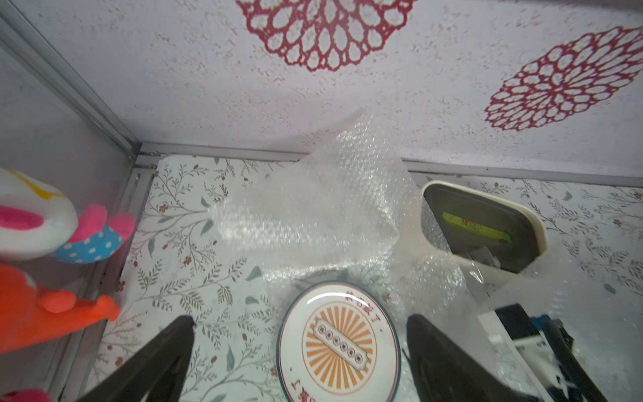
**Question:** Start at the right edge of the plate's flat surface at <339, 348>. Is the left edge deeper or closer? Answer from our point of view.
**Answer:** closer

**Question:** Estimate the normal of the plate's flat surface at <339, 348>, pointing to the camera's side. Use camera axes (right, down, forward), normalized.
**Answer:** [0.07, -0.40, -0.91]

